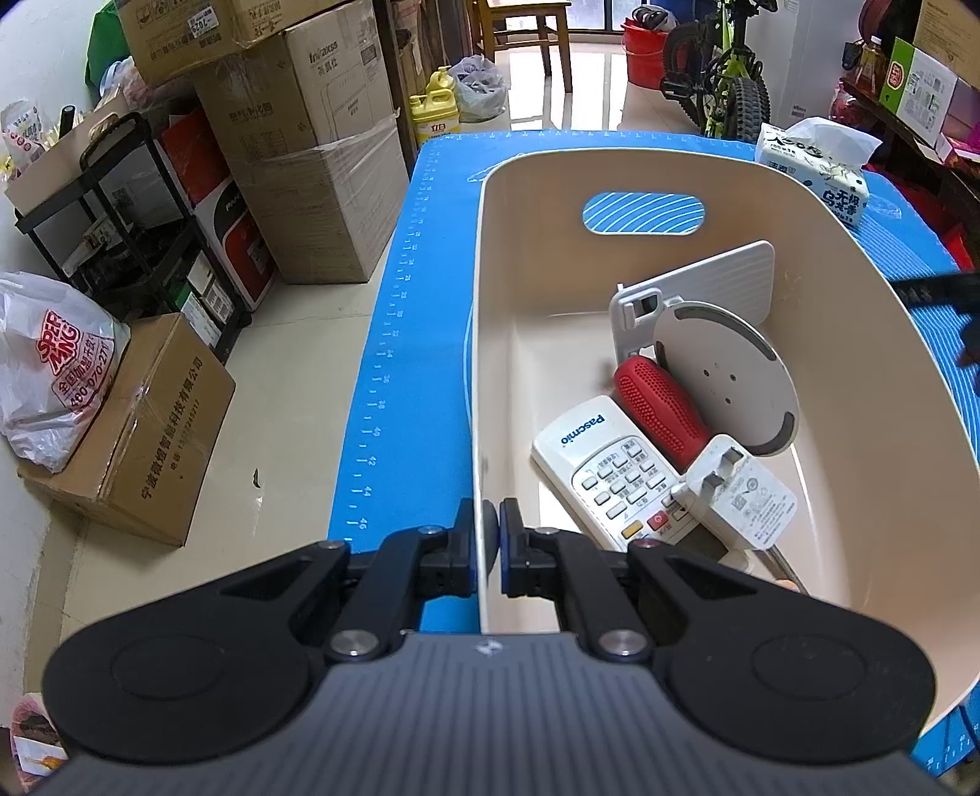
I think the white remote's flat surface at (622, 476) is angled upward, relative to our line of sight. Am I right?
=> Yes
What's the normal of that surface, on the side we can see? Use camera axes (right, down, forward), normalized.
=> (-0.09, -0.54, -0.84)
